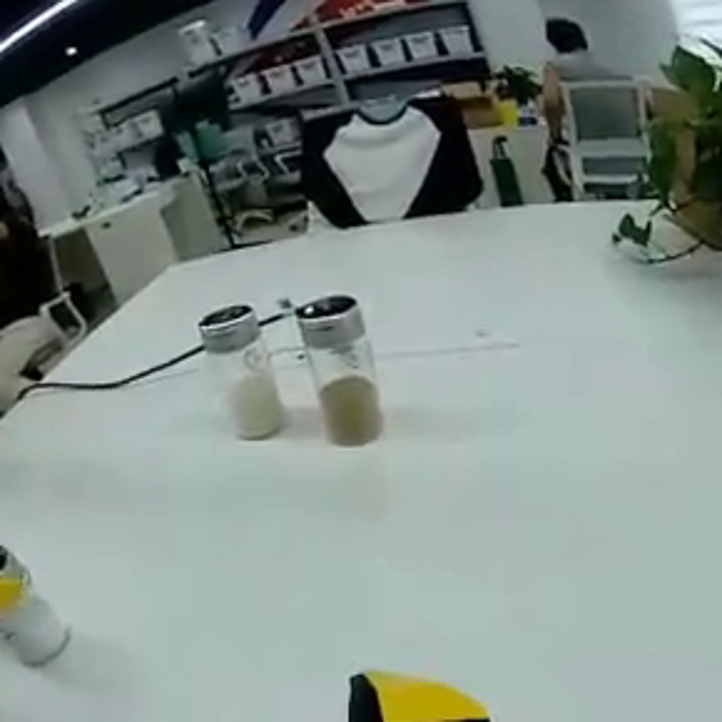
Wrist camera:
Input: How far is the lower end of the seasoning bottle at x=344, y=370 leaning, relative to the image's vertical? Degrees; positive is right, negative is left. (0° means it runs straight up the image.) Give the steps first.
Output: Ends: lower x=361, y=444; upper x=324, y=297
Result: 14
